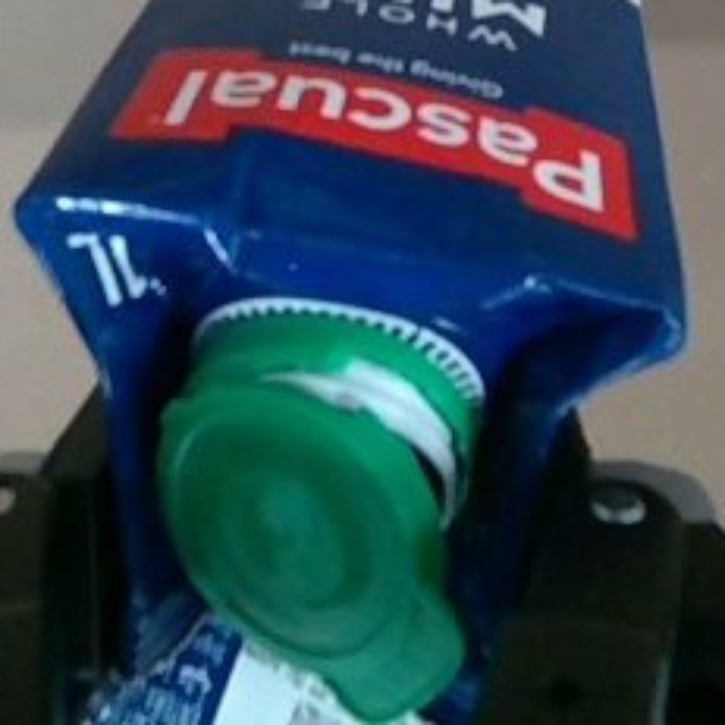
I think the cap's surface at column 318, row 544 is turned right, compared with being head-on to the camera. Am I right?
no

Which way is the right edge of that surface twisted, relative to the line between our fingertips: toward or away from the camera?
toward the camera

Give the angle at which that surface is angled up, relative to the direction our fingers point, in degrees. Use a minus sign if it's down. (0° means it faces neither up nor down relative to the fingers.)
-9

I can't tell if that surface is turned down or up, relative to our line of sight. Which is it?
down

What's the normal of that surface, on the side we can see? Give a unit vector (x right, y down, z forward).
x=-0.35, y=0.50, z=-0.80

